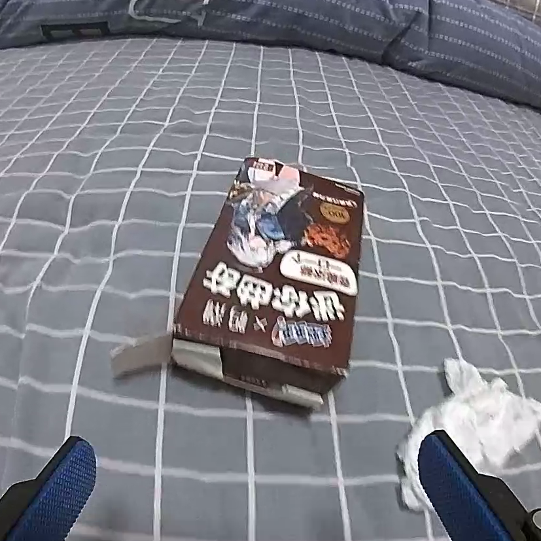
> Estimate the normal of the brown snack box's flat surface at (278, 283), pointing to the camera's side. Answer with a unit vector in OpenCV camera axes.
[0.15, -0.61, -0.78]
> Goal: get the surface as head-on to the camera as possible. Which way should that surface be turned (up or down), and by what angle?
turn it down by 36 deg
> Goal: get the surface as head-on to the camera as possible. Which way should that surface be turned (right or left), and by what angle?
turn it left by 12 deg
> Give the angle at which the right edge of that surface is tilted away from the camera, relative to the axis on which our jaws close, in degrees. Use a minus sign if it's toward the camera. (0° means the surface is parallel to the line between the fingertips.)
6
